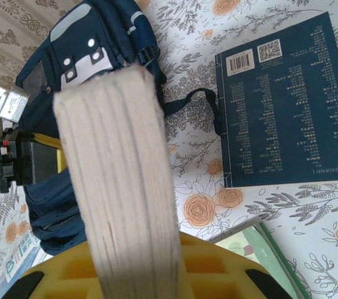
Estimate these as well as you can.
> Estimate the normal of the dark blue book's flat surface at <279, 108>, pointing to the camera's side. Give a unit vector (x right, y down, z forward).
[-0.50, -0.28, -0.82]
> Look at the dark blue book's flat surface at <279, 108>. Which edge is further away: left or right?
left
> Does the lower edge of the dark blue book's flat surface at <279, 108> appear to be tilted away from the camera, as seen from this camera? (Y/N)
N
